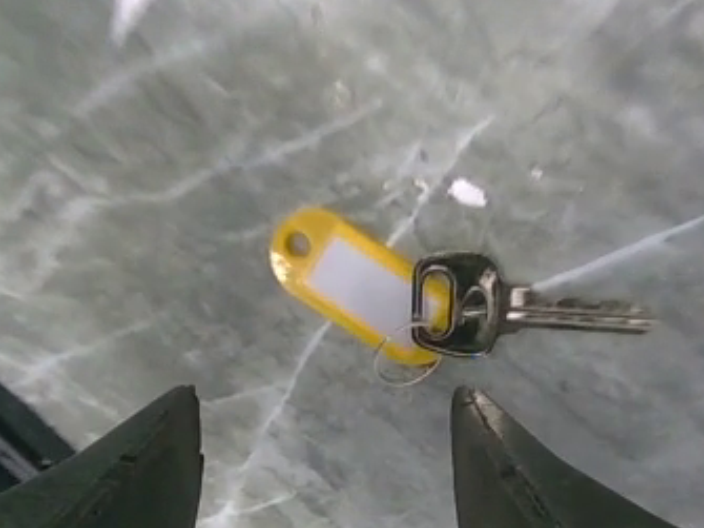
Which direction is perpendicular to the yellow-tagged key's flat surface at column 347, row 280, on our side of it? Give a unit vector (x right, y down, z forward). (-0.27, 0.30, -0.91)
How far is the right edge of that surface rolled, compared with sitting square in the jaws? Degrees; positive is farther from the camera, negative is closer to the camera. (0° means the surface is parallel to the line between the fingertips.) -15
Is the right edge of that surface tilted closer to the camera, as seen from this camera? Yes
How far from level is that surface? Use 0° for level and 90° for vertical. 0°
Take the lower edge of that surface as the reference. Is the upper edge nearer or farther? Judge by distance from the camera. Nearer
